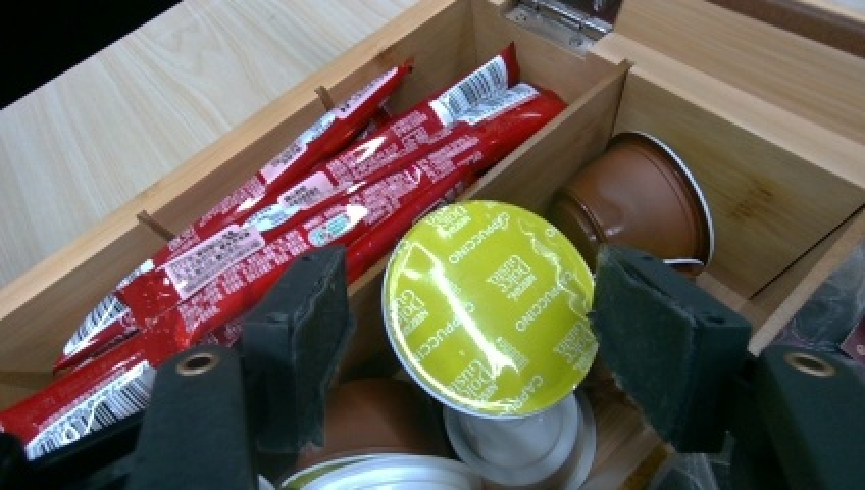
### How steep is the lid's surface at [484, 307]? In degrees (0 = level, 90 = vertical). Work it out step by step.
Normal (right, down, forward): (-0.04, -0.44, -0.90)
Up: (-0.18, -0.48, -0.86)
Result: 9 deg

